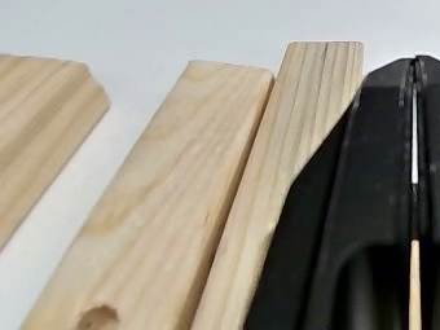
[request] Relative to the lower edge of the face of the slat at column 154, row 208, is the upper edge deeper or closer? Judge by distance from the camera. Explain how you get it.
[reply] Normal (right, down, forward): (-0.17, -0.62, -0.76)
Result: deeper
